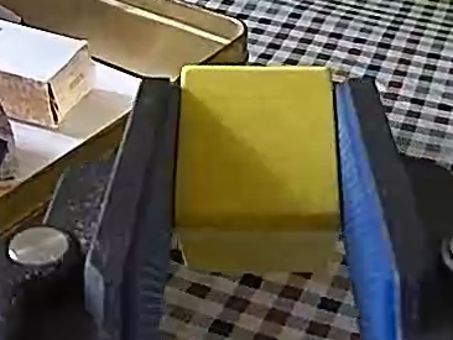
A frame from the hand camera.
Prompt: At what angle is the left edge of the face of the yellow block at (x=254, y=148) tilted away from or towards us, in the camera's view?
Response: away by 1°

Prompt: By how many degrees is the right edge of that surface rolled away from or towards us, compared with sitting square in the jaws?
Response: towards by 1°

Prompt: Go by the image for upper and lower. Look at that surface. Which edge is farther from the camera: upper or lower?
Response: upper

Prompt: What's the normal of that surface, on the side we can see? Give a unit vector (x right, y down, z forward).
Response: x=-0.05, y=-0.35, z=-0.94

